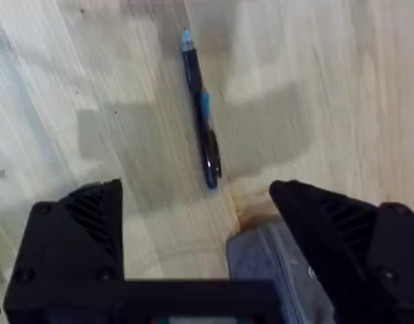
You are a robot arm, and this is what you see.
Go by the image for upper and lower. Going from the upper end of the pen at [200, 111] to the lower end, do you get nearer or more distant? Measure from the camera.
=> More distant.
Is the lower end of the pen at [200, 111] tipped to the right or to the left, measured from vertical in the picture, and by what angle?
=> Right by 11°.
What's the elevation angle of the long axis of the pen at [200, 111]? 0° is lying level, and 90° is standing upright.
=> 0°.
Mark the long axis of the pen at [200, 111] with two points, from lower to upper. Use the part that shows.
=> [216, 188] and [184, 29]
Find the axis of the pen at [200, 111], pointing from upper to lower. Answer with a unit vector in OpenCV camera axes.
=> [0.17, 0.88, 0.44]
